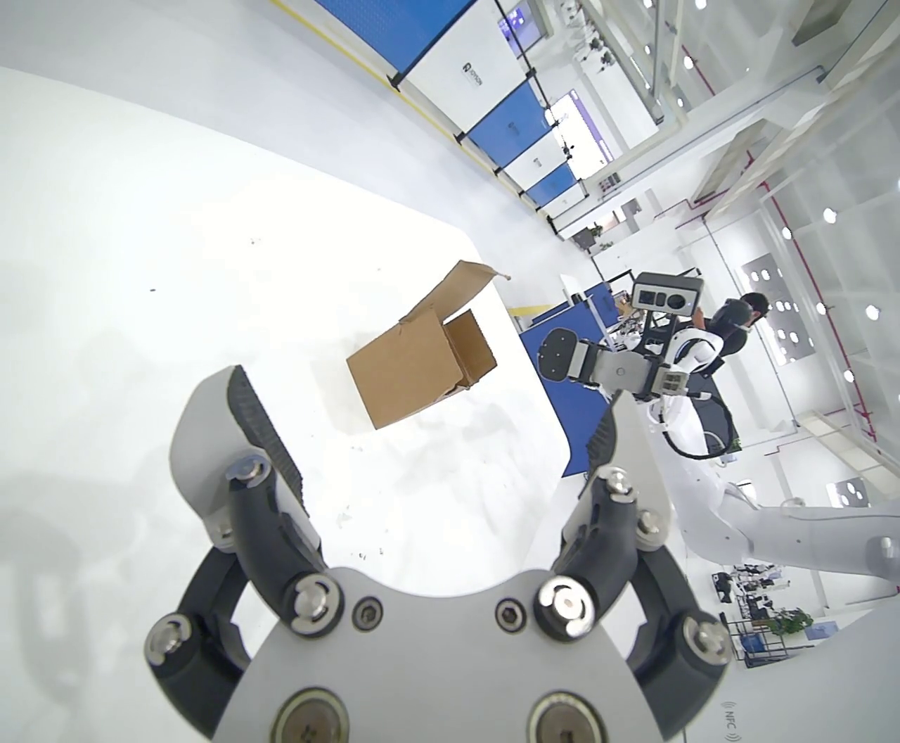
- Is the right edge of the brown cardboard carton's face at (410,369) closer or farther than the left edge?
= Closer.
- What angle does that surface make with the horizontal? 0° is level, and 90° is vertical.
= 83°.
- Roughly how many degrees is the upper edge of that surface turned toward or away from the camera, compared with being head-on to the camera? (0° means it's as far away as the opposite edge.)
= 4° toward the camera.
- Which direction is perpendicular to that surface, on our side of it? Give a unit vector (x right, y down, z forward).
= x=-0.39, y=0.06, z=-0.92
